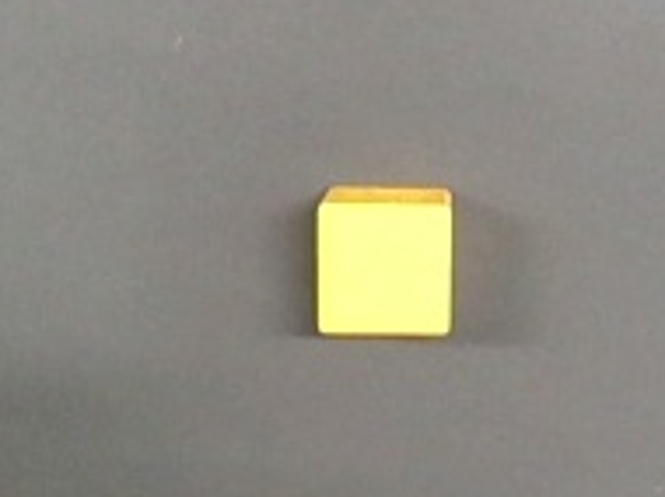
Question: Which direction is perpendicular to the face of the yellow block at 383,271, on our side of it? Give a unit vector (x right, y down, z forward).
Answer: [-0.04, 0.16, -0.99]

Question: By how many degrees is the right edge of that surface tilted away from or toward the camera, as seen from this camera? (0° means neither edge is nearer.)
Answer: 0 degrees

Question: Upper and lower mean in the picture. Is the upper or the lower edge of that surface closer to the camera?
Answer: upper

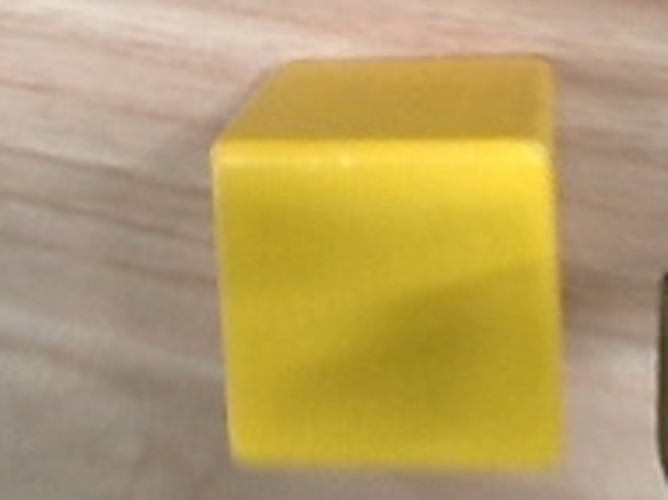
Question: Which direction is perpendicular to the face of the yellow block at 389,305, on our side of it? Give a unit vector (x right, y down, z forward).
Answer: [-0.15, 0.40, -0.90]

